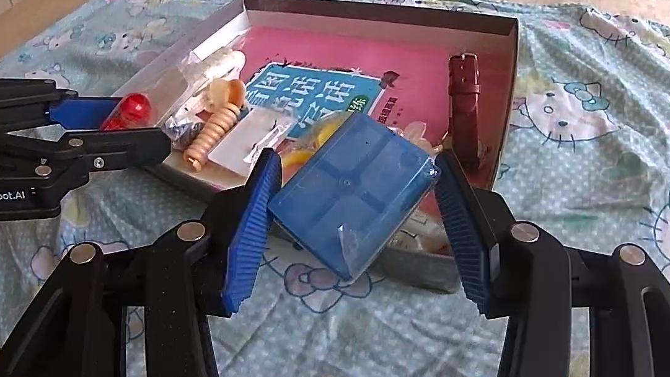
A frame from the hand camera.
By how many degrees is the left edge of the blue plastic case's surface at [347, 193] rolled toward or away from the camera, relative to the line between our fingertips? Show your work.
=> Normal (right, down, forward): (-0.26, -0.31, -0.92)
Line between the fingertips: (1.00, 0.01, -0.05)
Result: 12° away from the camera.
